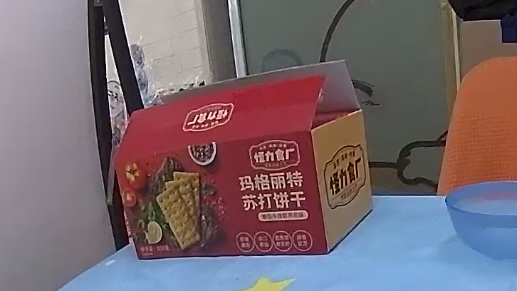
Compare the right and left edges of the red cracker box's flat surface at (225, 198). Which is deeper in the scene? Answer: the left edge
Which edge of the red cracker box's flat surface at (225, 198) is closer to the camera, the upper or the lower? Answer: the upper edge
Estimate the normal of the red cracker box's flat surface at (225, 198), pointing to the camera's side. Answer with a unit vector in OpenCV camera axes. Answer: [-0.49, 0.19, -0.85]
